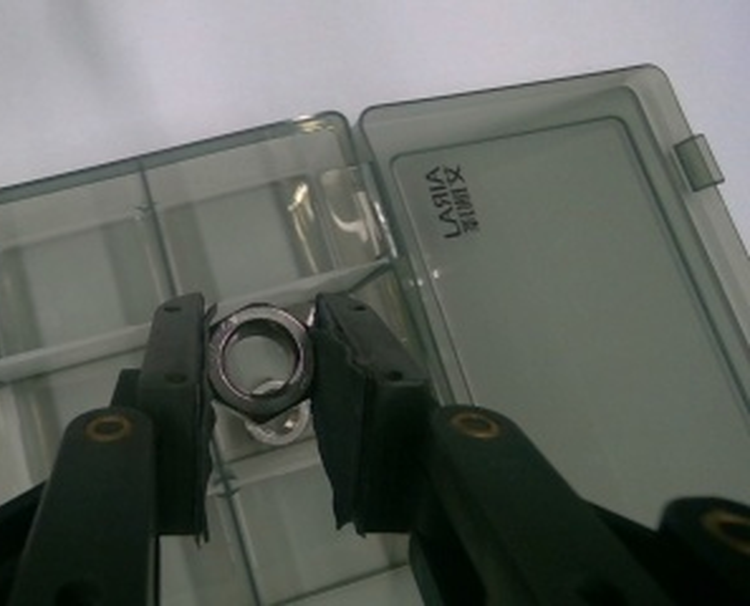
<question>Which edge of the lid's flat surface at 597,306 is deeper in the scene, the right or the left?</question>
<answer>the right edge</answer>
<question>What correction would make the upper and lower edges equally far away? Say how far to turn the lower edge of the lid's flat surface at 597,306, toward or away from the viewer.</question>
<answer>turn it 11 degrees away from the viewer</answer>
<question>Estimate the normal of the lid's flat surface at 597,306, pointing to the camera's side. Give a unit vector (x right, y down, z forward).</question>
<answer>(0.33, -0.16, -0.93)</answer>
